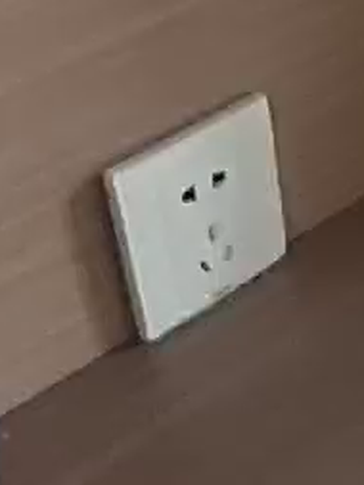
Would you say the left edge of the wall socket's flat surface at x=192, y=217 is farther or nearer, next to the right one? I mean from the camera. Nearer.
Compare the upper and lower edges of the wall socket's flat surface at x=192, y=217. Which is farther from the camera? Lower.
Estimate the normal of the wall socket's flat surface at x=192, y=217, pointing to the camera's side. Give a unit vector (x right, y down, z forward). x=0.62, y=0.34, z=-0.71
